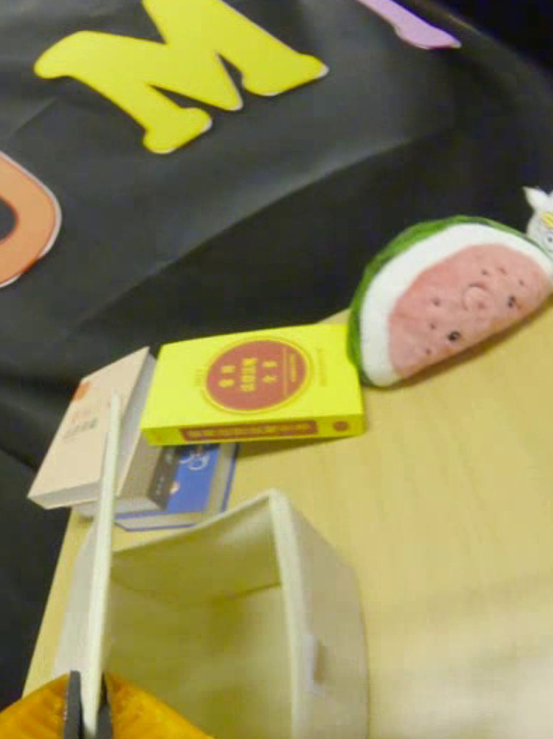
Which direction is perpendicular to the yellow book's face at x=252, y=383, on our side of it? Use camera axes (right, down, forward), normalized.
(-0.14, -0.67, -0.73)

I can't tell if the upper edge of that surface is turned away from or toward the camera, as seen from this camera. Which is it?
Away.

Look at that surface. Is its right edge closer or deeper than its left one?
Closer.

